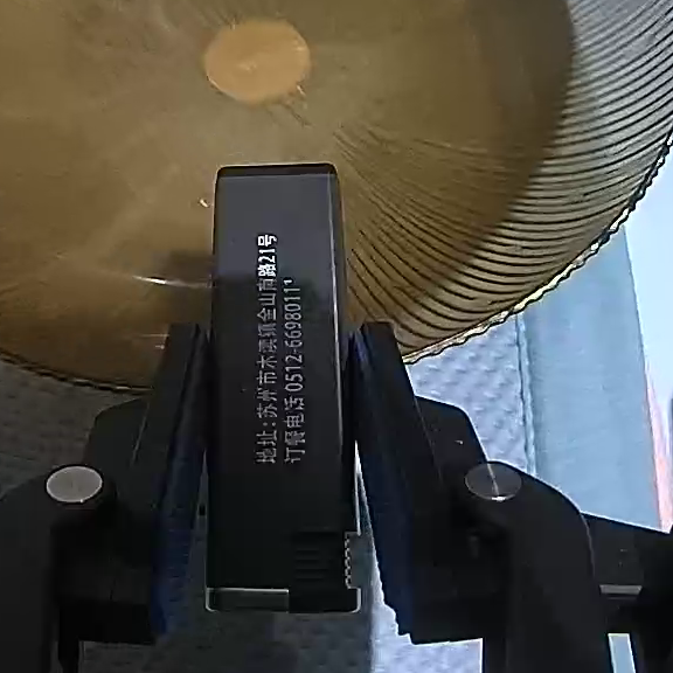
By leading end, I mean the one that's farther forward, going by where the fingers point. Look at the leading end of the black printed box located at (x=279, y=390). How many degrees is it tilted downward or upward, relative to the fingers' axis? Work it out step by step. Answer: Ends: upper (x=282, y=164); lower (x=275, y=614)
Axis, lower to upper (right, down, forward): [-0.02, -0.93, 0.37]
Fingers: [-0.09, -0.48, 0.87]
Result: upward by 40 degrees
